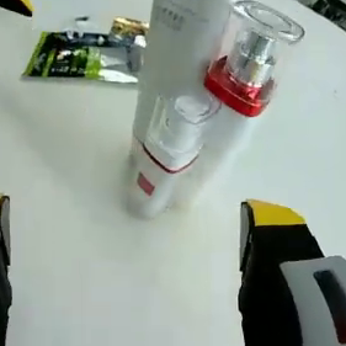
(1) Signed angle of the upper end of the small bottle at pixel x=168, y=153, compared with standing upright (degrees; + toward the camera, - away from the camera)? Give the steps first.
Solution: Ends: upper x=194, y=88; lower x=139, y=216
Axis, lower to upper (right, down, forward): x=0.29, y=-0.59, z=-0.76
Up: x=0.26, y=-0.50, z=-0.82
Result: -6
